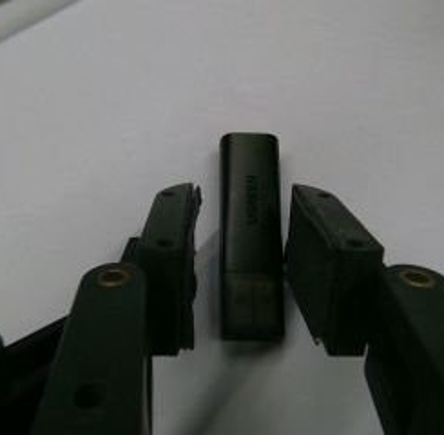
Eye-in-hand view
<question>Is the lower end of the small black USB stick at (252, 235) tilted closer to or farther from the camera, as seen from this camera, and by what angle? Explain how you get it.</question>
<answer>Ends: lower (252, 340); upper (252, 132)
Axis, upper to lower (right, down, forward): (-0.03, 0.90, -0.44)
Result: closer to the camera by 25°</answer>
